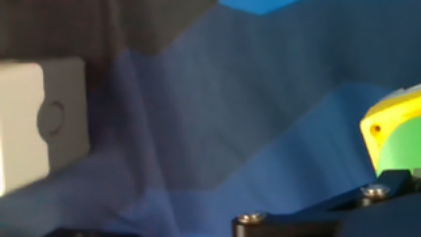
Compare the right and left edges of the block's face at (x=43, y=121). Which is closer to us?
Left.
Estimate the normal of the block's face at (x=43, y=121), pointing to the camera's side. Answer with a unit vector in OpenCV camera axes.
x=0.87, y=0.01, z=-0.48
